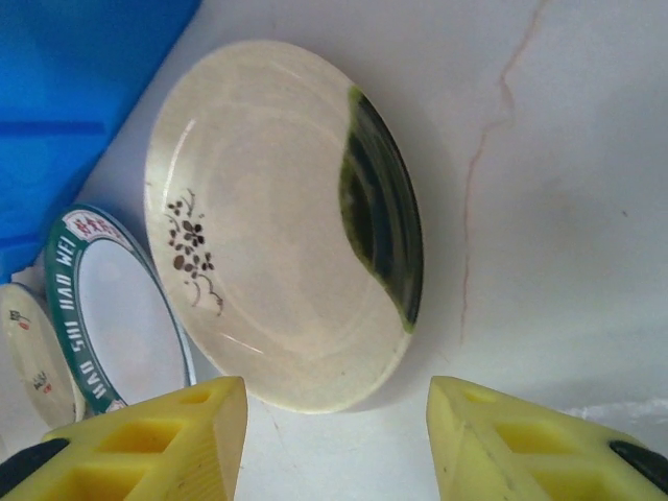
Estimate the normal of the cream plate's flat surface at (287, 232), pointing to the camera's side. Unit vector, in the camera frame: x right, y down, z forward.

x=-0.56, y=0.22, z=-0.80

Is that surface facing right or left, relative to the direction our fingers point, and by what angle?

34° left

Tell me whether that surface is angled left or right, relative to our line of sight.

left

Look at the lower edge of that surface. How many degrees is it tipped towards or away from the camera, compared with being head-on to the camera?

14° away

